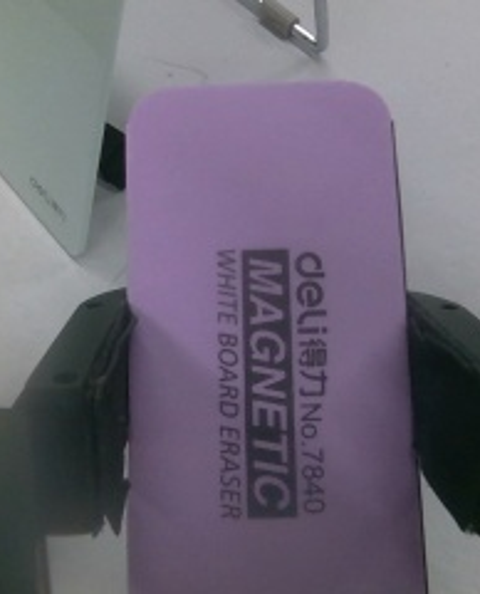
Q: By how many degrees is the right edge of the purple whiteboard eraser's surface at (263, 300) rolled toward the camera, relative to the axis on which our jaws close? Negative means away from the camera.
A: 3
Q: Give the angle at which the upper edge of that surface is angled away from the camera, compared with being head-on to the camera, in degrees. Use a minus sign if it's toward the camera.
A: 5
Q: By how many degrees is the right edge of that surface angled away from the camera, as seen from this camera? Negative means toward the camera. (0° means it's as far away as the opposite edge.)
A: 2
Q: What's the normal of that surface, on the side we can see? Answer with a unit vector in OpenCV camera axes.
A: (-0.01, -0.09, -1.00)
